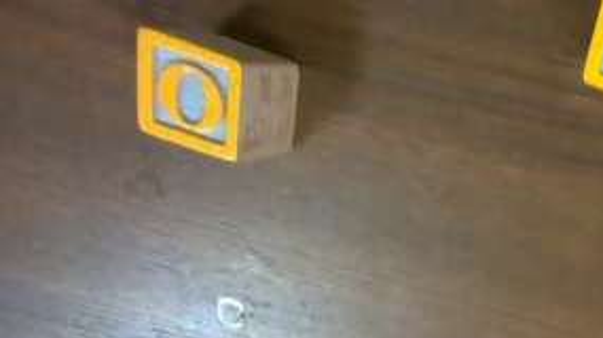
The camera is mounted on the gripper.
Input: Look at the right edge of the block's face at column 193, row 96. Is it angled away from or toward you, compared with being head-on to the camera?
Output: toward me
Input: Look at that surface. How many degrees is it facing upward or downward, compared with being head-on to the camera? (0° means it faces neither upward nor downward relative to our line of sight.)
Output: 6 degrees downward
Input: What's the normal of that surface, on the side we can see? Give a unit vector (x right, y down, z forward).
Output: [-0.49, 0.15, -0.86]
